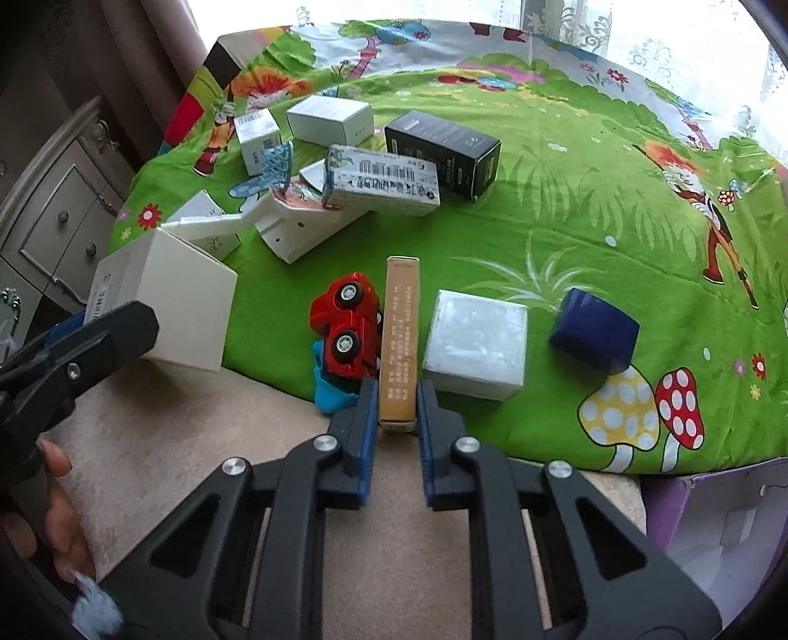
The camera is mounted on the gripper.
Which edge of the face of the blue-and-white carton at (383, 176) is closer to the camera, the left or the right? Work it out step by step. Normal (right, down, forward): [0.41, -0.06, -0.91]
Result: left
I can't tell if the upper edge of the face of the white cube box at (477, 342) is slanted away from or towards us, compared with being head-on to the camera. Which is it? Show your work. Normal (right, down, forward): [-0.06, -0.43, -0.90]
Result: away
